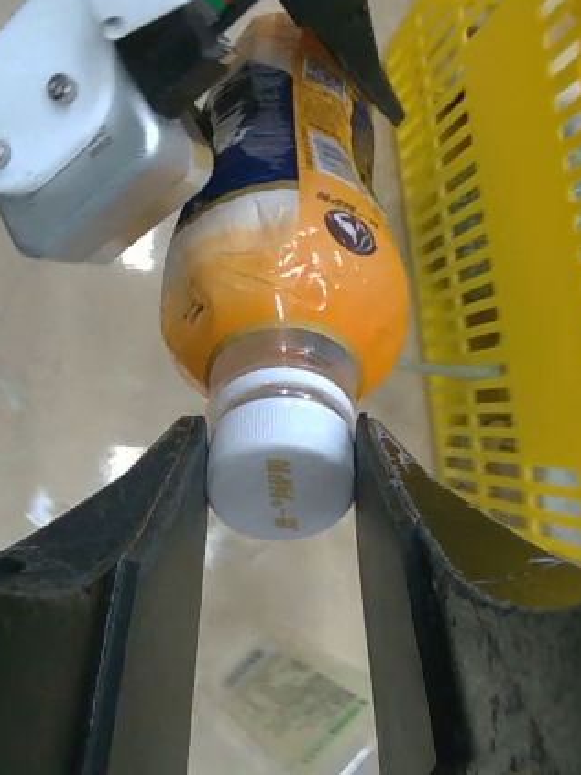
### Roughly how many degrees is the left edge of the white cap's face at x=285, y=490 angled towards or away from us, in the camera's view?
1° away from us

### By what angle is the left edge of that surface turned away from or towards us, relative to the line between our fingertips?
0°

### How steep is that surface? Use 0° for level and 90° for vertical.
46°

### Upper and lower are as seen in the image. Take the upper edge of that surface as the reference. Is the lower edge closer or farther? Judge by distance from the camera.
Farther

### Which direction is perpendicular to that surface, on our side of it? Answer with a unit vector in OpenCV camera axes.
[0.00, 0.59, -0.81]

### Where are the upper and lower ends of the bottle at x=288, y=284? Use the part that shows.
x=292, y=15 and x=283, y=538

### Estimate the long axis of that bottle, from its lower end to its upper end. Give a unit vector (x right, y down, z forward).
[0.01, -0.81, 0.58]

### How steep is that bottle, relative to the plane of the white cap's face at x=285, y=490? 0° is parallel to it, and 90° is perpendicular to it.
72°

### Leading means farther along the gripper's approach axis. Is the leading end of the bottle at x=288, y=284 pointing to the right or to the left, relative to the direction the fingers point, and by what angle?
1° to the right

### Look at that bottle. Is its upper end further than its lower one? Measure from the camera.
Yes

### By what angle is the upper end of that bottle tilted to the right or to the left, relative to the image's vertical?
1° to the right

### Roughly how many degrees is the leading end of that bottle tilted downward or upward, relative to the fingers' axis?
1° upward

